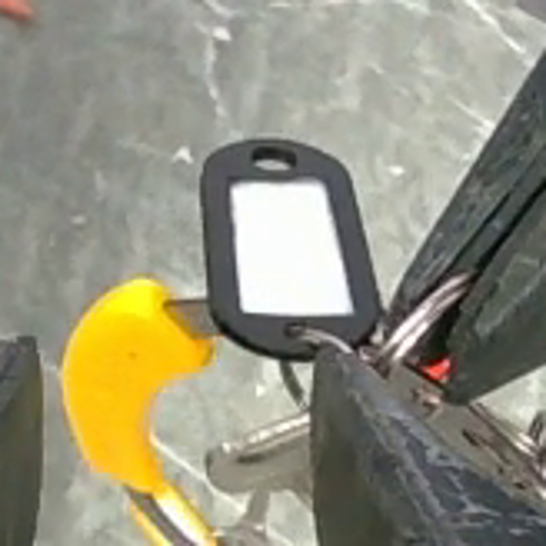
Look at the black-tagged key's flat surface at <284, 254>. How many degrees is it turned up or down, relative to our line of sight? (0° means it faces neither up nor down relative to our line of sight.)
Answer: up by 48 degrees
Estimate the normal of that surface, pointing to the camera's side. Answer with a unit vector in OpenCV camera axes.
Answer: x=-0.02, y=-0.73, z=-0.68
